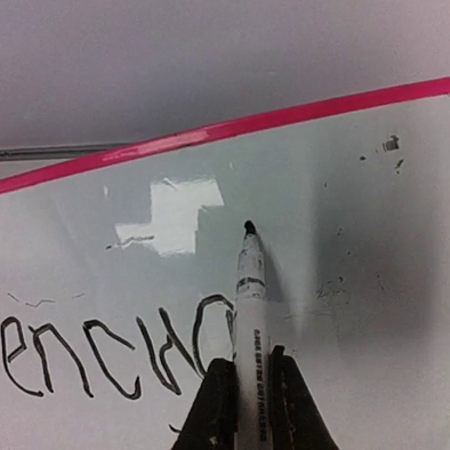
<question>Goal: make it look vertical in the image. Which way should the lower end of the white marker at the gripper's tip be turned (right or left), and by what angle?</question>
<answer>turn it left by 1 deg</answer>
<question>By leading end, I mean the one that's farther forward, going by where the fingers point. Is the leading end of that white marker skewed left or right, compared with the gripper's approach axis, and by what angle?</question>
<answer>0 deg</answer>
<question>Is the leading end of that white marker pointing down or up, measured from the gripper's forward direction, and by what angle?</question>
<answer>down by 2 deg</answer>
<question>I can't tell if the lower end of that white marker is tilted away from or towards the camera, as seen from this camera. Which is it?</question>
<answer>towards</answer>
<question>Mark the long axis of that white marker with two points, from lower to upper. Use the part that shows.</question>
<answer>252,449 and 250,220</answer>
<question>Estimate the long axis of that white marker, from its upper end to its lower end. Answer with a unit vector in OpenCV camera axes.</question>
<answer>[-0.05, 0.52, -0.85]</answer>
